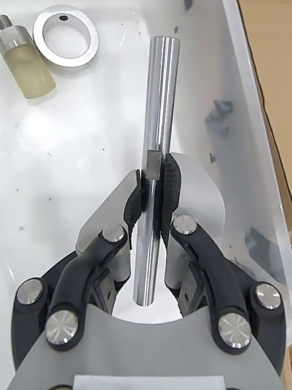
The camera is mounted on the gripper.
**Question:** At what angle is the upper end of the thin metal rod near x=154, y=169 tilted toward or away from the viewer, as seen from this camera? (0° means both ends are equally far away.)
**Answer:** 14° toward

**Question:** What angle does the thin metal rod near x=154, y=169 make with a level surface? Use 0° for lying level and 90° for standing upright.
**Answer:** 11°

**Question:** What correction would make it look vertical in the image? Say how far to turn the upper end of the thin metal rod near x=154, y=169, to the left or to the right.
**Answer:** turn it 5° left

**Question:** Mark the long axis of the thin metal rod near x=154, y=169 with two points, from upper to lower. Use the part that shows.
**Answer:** x=164, y=36 and x=142, y=305

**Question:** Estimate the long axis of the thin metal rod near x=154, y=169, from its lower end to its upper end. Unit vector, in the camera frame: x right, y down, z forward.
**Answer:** x=0.07, y=-0.96, z=-0.29

